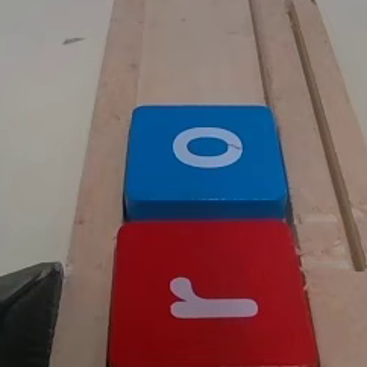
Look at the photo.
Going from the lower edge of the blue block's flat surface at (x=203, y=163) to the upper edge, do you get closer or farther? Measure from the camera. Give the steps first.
Normal (right, down, forward): [-0.01, -0.78, -0.63]
Result: Farther.
